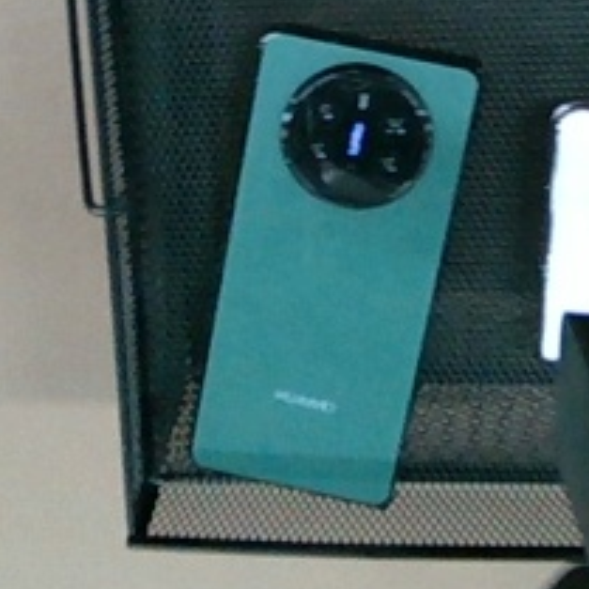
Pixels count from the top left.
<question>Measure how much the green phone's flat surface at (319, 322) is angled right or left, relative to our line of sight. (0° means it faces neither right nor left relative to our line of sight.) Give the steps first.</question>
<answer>Normal (right, down, forward): x=-0.12, y=0.42, z=-0.90
Result: left by 6°</answer>
